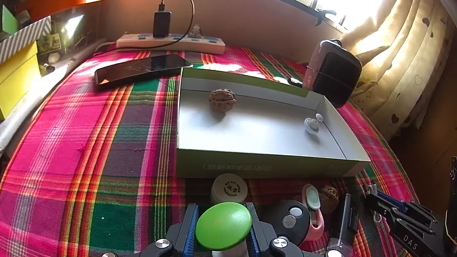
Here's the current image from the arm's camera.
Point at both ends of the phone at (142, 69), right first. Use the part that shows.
(190, 61) and (95, 82)
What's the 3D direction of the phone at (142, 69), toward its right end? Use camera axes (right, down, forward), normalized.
[0.75, -0.27, 0.61]
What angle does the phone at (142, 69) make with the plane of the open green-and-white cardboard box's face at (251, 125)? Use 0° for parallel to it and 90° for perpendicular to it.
1 deg.
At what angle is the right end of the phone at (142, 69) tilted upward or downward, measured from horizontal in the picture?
12 deg upward.
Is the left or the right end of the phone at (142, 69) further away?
The right end.
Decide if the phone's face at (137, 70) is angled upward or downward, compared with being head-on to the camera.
Upward.
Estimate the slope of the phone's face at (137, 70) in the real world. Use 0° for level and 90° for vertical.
0 deg.
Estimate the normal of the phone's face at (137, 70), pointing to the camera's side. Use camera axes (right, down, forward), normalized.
[0.24, -0.74, -0.62]
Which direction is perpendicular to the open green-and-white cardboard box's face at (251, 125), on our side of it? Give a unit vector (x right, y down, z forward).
[0.25, -0.72, -0.64]
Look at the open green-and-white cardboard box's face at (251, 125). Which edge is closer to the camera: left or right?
The left edge.
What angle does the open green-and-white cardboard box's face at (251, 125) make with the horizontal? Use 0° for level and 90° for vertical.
1 deg.
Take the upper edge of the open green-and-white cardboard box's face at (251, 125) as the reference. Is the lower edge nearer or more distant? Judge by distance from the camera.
Nearer.
